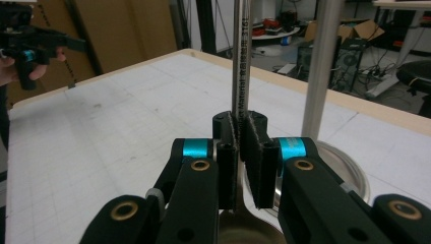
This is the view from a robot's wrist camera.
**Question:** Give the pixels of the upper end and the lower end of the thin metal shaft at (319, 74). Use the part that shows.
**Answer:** (331, 0) and (309, 139)

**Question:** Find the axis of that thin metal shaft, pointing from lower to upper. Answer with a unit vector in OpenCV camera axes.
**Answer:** (-0.11, -0.82, -0.57)

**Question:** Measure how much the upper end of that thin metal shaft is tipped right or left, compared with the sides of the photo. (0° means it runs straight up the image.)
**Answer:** Right by 9°.

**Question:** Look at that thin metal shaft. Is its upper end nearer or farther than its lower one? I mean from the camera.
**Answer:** Nearer.

